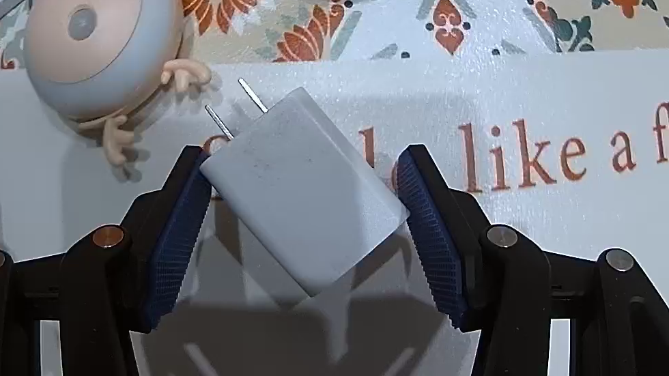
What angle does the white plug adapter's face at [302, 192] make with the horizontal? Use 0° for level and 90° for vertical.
4°

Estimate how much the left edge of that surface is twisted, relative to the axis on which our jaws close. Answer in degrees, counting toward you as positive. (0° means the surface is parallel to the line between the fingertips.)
-3

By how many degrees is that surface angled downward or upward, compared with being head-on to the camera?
0°

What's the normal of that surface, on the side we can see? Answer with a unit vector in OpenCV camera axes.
[0.03, 0.00, -1.00]

